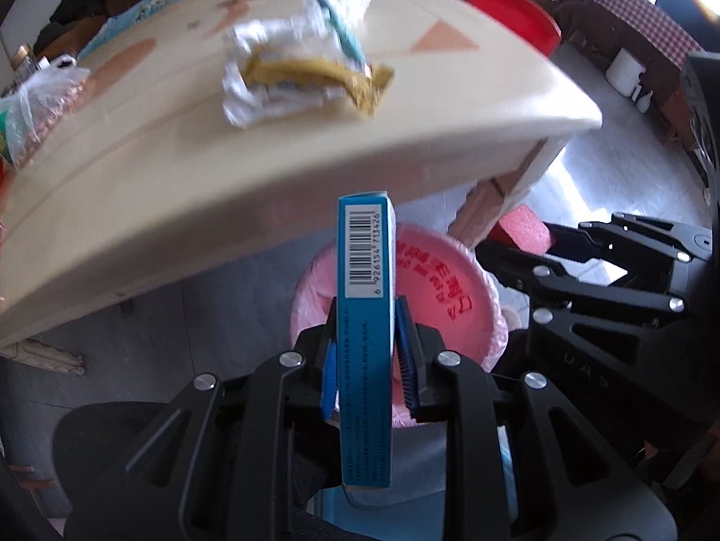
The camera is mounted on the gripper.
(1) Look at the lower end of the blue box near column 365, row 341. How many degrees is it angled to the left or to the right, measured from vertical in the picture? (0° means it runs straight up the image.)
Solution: Right by 1 degree
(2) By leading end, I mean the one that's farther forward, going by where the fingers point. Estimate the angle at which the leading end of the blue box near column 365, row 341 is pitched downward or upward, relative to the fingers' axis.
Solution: Up by 62 degrees
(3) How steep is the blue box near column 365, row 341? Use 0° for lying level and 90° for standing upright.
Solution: 12 degrees
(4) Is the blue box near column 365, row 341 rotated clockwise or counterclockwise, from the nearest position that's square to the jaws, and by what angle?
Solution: CCW by 1 degree
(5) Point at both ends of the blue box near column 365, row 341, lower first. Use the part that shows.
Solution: column 367, row 487 and column 364, row 192
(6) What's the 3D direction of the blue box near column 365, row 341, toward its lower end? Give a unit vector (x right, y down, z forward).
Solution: (0.00, 0.99, -0.10)
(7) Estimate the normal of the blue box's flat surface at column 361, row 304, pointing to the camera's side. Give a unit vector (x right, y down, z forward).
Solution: (-0.05, -0.11, -0.99)
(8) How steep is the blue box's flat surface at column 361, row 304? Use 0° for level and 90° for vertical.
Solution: 12 degrees
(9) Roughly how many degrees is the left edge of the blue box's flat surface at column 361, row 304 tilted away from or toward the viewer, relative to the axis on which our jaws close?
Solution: Away by 1 degree
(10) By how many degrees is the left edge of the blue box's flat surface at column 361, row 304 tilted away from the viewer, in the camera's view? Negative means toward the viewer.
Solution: 2
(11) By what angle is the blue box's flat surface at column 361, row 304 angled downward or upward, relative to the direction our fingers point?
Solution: Up by 29 degrees
